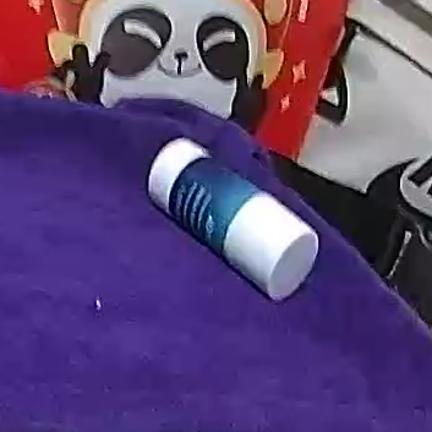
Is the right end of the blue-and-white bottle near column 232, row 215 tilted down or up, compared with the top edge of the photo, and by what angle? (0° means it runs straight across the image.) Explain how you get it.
Ends: right column 306, row 279; left column 154, row 156
Result: 39 degrees down
